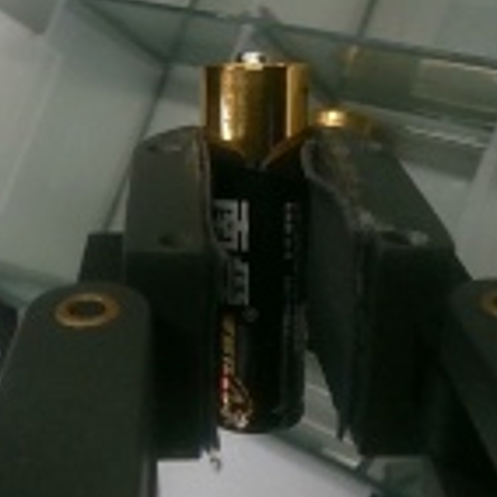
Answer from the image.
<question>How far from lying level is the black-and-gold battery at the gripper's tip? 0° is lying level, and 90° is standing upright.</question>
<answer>20 degrees</answer>
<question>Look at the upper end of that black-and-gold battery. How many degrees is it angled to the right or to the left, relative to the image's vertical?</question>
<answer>1 degree left</answer>
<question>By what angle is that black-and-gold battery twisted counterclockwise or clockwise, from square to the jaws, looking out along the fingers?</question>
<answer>2 degrees CCW</answer>
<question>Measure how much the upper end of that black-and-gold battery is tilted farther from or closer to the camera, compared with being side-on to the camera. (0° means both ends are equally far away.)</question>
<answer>9 degrees closer</answer>
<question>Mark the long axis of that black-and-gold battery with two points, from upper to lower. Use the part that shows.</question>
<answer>x=257, y=53 and x=266, y=432</answer>
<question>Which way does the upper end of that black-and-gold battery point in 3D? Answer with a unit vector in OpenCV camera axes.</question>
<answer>[-0.03, -0.99, -0.16]</answer>
